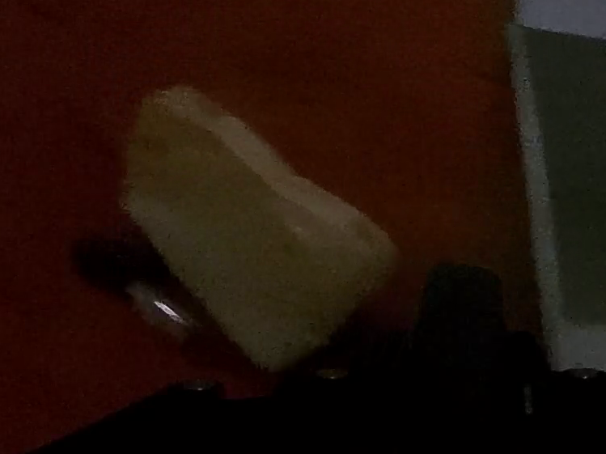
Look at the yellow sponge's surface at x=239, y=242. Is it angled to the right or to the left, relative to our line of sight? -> Left
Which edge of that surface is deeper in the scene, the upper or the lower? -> Lower
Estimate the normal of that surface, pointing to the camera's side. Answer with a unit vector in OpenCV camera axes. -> (-0.64, 0.24, -0.73)
